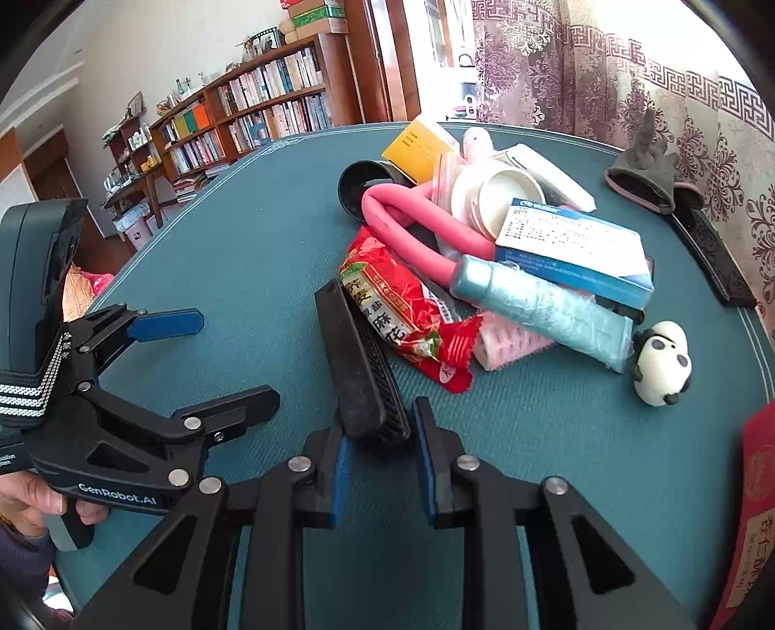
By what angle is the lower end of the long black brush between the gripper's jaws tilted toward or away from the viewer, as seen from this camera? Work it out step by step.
Ends: lower (x=386, y=449); upper (x=329, y=279)
Axis, upper to lower (right, down, forward): (0.31, 0.61, -0.73)
Result: Toward by 44°
